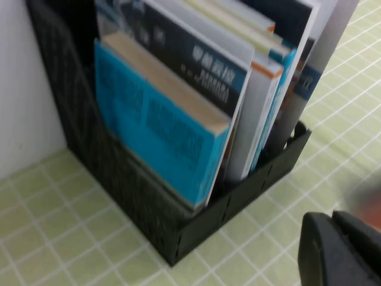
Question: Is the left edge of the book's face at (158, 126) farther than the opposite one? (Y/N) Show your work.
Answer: Normal (right, down, forward): (-0.71, 0.42, -0.56)
Result: Y

